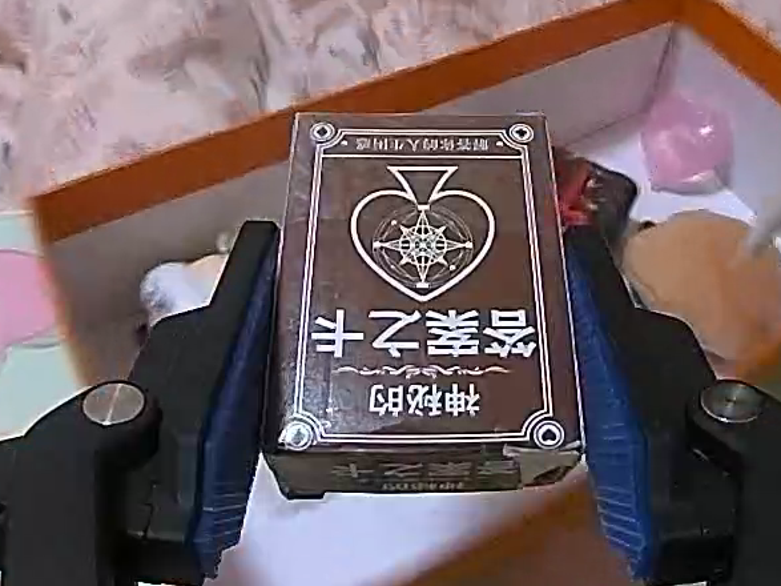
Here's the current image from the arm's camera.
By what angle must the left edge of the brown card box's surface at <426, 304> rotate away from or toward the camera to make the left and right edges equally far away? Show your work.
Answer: Normal (right, down, forward): [0.04, -0.42, -0.91]
Result: turn it away from the camera by 5 degrees
